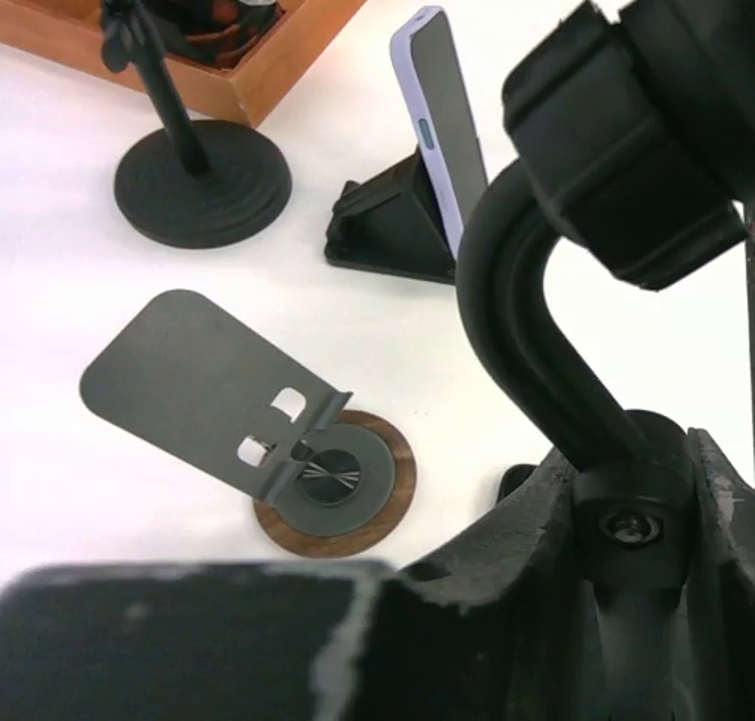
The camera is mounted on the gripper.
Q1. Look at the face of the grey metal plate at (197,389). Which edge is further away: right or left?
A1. right

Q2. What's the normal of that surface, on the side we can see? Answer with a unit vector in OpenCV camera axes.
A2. (0.49, 0.00, -0.87)

